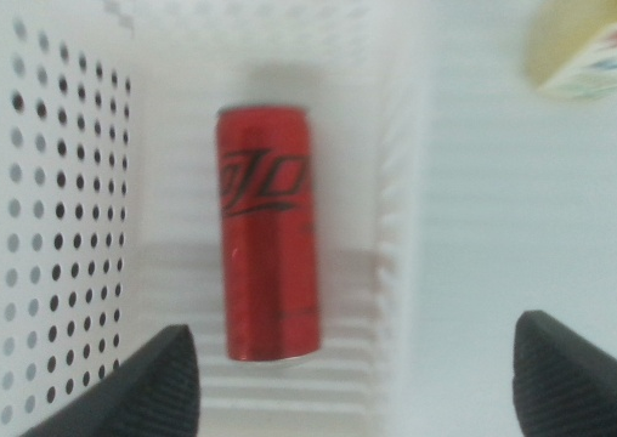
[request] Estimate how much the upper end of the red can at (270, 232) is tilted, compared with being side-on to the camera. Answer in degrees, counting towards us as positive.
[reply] 2
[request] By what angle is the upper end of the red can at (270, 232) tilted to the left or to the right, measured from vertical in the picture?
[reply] 3 degrees to the left
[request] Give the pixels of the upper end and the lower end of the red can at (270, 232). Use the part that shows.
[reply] (263, 106) and (276, 360)
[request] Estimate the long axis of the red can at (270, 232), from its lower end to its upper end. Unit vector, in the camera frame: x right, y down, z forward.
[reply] (-0.05, -1.00, 0.00)
